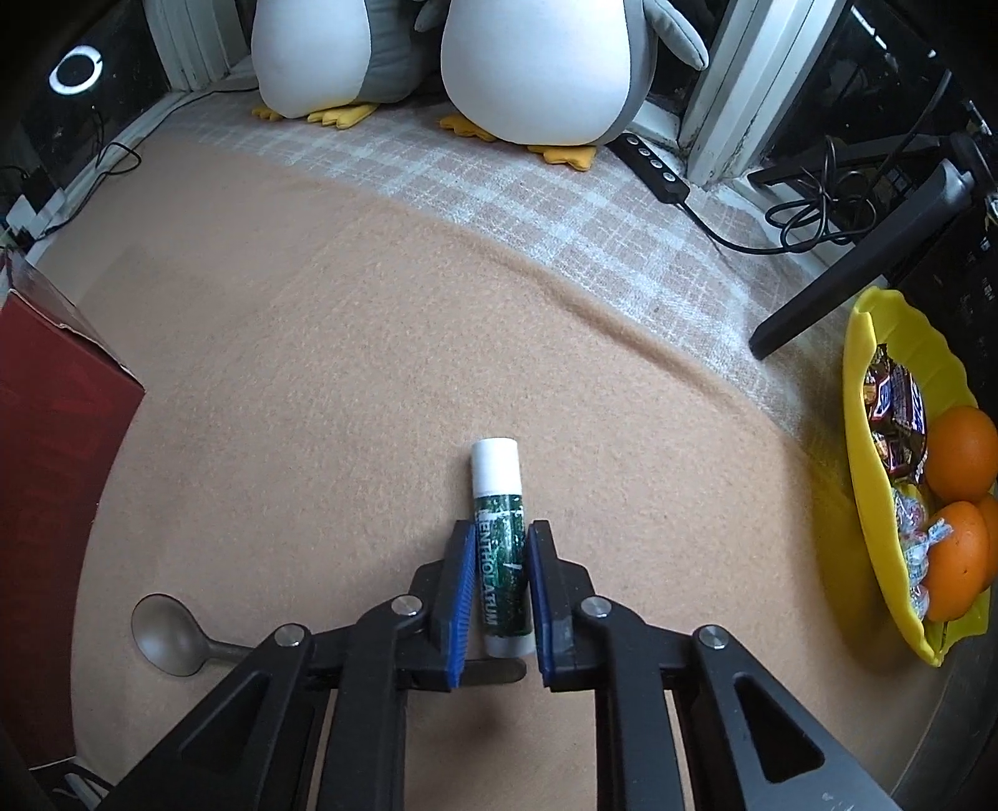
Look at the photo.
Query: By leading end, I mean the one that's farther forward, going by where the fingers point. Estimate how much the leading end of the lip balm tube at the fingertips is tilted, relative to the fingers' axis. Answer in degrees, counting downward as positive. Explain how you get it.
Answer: Ends: upper [492, 437]; lower [508, 658]
Axis, lower to upper (right, down, forward): (-0.07, -0.93, 0.36)
Fingers: (0.00, -0.18, 0.98)
Result: -58
